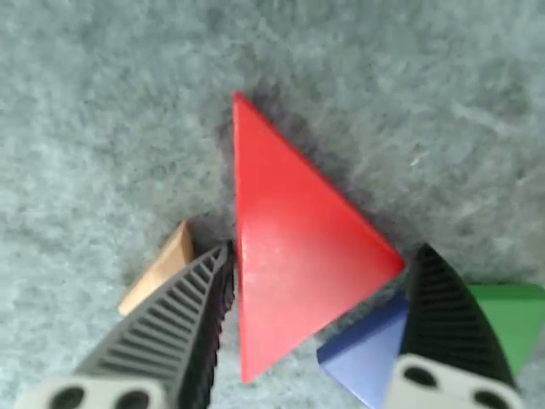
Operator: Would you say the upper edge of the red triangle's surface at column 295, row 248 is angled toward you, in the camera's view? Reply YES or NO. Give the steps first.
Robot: Normal (right, down, forward): [0.03, 0.40, -0.91]
Result: YES
